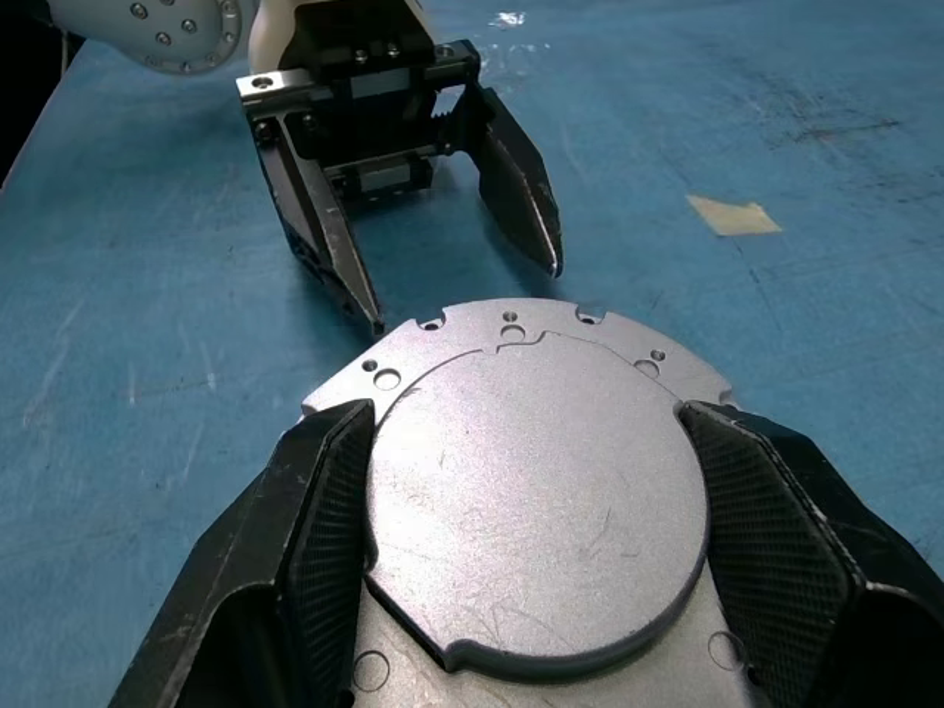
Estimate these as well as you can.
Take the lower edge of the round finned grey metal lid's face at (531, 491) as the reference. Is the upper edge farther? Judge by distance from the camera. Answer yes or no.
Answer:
yes
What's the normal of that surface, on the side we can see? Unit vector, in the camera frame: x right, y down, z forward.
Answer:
x=0.01, y=-0.69, z=-0.72
